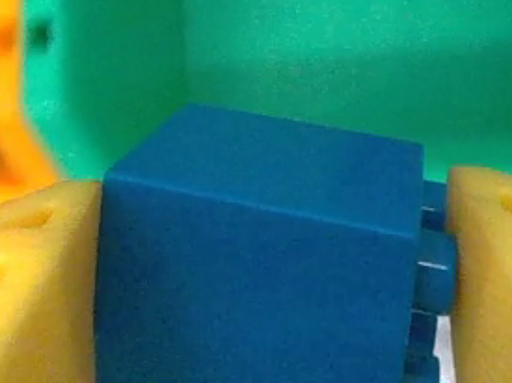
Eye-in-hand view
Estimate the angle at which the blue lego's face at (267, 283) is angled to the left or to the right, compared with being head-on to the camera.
13° left.
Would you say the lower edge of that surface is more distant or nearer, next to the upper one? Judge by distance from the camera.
More distant.
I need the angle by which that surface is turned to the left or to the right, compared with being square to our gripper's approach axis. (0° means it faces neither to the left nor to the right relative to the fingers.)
12° left.
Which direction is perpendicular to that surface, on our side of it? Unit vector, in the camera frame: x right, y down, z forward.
x=-0.21, y=0.46, z=-0.86
